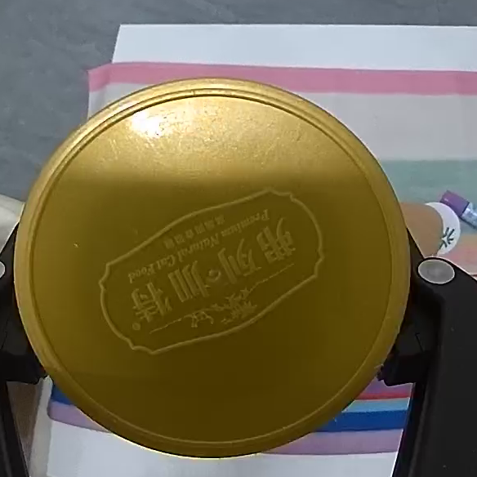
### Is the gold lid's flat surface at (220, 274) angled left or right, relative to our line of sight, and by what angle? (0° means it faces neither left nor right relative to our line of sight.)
0 deg.

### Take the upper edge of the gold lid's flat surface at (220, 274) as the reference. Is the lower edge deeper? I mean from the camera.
Yes.

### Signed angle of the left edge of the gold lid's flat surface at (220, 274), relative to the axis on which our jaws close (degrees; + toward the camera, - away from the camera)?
-2

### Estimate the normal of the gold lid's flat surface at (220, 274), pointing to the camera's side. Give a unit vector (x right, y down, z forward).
[0.03, 0.08, -1.00]

